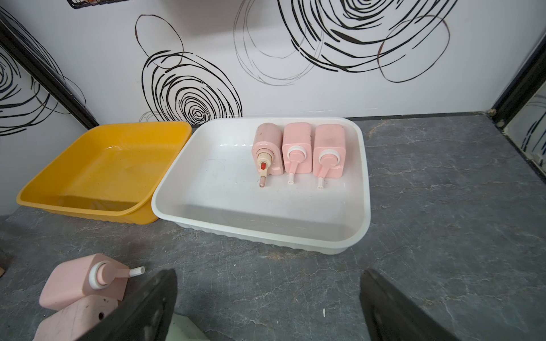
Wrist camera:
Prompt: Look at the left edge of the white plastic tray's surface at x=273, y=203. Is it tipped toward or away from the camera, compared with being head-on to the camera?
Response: Away.

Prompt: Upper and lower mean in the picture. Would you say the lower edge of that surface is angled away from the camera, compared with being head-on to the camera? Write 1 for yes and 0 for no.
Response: 0

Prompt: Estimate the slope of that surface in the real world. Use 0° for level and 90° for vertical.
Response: 1°.

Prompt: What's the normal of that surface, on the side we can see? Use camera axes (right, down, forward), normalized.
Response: x=-0.16, y=-0.62, z=-0.77

